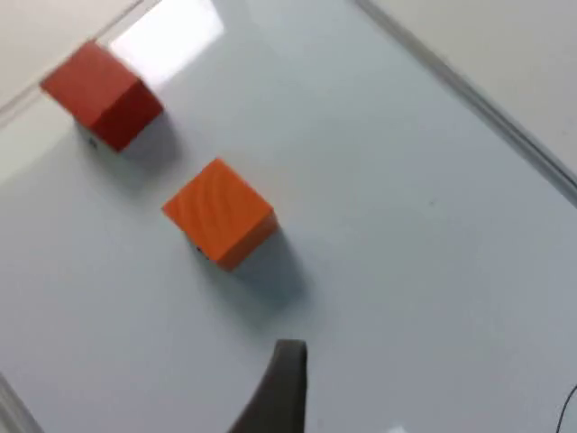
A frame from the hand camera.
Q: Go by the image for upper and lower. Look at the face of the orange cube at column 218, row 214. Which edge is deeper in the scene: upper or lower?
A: the upper edge
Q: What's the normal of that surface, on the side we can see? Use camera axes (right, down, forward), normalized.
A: (-0.03, -0.29, -0.96)
